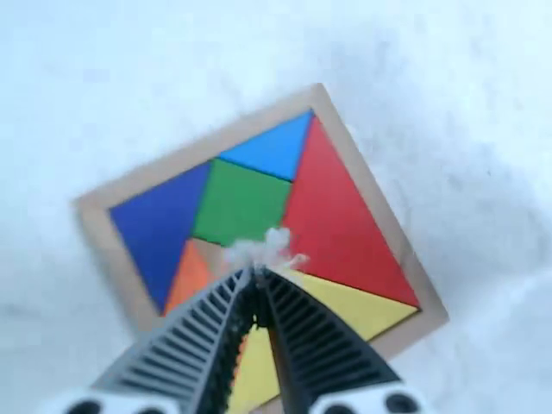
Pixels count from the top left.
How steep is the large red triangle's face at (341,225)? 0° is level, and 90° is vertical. 4 deg
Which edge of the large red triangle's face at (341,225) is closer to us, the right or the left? left
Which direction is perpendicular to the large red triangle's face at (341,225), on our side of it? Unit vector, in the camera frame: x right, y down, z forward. x=0.14, y=-0.02, z=-0.99
